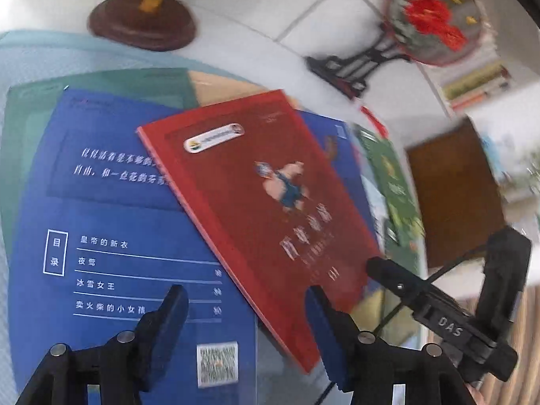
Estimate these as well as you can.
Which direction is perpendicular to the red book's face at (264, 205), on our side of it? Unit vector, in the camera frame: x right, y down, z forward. x=0.59, y=-0.29, z=-0.75
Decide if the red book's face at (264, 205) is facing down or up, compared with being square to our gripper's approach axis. up
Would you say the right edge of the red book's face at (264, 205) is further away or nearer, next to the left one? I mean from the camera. further away
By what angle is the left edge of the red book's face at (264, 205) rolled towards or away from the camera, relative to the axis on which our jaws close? 30° towards
